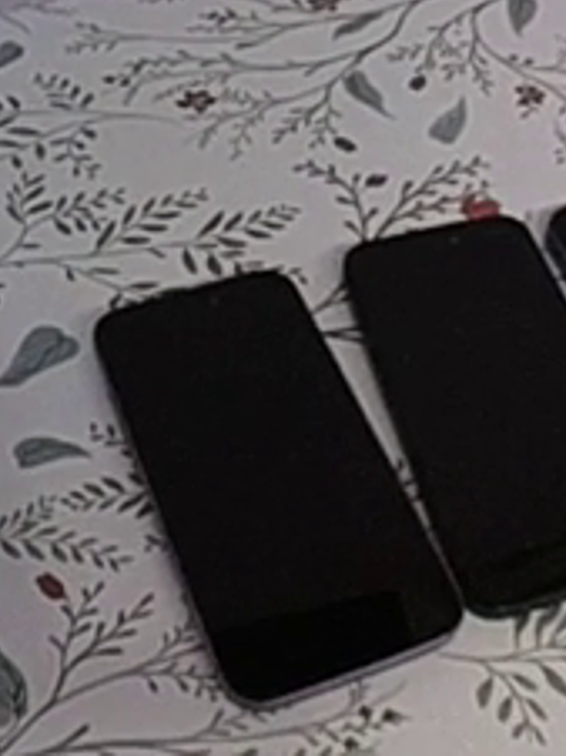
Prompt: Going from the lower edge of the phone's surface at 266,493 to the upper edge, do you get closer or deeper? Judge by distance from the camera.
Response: deeper

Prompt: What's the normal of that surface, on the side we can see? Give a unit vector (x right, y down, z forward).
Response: x=0.04, y=-0.57, z=-0.82

